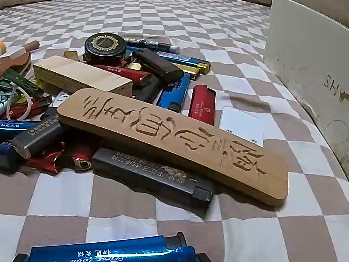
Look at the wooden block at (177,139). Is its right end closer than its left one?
Yes.
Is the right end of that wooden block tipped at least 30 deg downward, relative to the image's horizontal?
No.
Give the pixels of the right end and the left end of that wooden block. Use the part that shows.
(289,189) and (59,101)
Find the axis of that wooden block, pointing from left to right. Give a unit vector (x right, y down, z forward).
x=0.93, y=0.34, z=-0.13
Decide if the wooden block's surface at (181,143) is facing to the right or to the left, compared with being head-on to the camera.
Right.
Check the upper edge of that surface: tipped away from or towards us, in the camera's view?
Away.
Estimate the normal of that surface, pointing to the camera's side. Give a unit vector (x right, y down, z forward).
x=0.18, y=-0.76, z=-0.63
